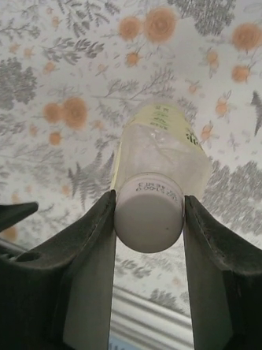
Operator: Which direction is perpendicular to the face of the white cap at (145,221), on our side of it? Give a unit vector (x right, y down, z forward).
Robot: [-0.09, 0.32, -0.94]
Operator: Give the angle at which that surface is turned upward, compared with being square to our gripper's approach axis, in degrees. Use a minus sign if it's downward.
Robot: 34
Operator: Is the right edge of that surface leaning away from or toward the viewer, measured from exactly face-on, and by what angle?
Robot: 3 degrees toward
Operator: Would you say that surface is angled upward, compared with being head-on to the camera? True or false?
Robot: False
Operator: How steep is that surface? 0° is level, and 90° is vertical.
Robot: 23 degrees
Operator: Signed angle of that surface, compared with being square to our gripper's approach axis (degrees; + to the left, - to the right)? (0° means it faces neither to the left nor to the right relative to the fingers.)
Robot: 1
